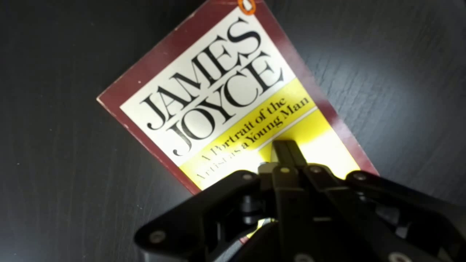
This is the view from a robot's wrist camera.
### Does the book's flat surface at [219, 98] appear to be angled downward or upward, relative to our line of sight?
down

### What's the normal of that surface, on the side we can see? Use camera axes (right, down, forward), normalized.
(0.02, 0.34, -0.94)

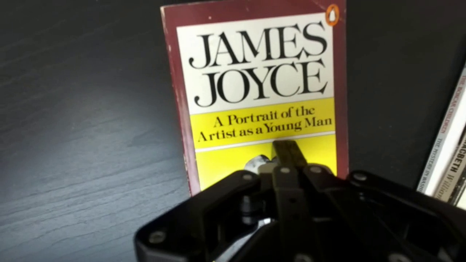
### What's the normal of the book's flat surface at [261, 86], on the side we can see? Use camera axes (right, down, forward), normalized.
(0.09, 0.21, -0.97)

